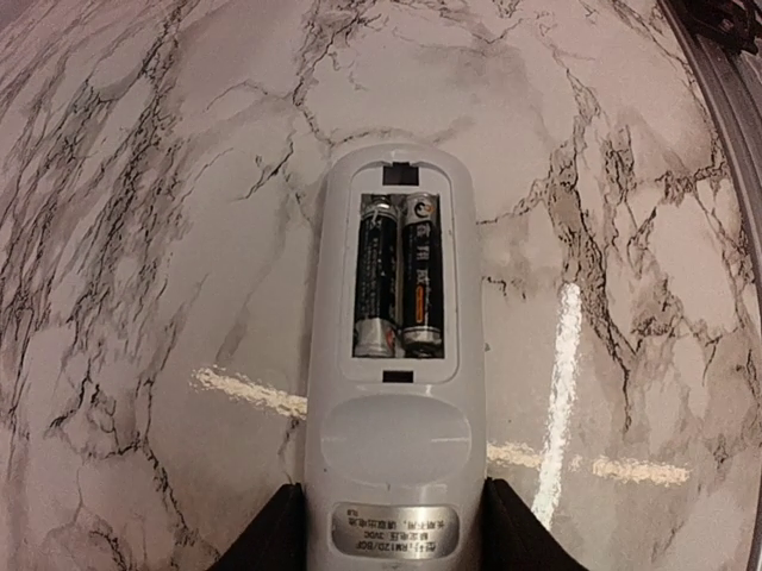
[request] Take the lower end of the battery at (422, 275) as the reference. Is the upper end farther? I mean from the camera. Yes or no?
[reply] Yes.
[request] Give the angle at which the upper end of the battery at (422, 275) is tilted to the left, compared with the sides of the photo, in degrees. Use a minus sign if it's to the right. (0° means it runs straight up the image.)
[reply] 2
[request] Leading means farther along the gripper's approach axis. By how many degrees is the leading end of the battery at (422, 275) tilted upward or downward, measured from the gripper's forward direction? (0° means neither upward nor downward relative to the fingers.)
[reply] Upward by 44°.
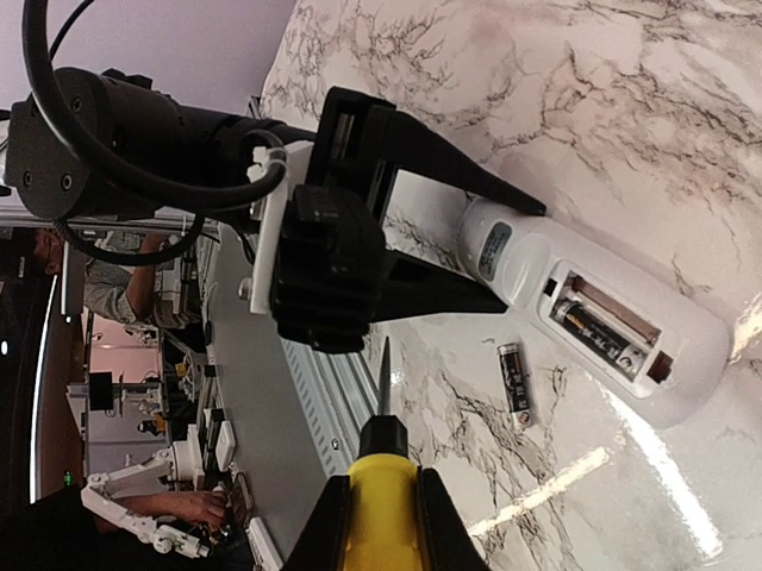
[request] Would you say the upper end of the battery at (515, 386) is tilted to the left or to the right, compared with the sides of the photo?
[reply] To the left.
